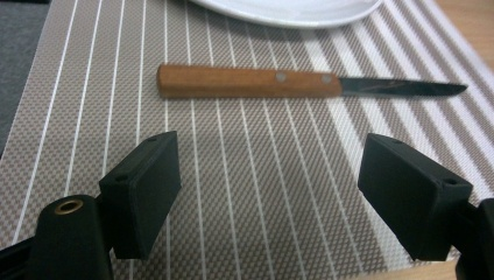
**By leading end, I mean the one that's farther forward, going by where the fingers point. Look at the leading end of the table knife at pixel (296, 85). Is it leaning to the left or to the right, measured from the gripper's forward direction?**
Right

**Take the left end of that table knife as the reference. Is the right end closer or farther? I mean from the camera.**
Farther

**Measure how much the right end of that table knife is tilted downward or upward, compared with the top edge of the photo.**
2° down

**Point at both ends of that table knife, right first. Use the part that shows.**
(465, 90) and (157, 81)

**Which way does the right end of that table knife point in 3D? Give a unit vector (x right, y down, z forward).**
x=0.96, y=-0.04, z=0.29

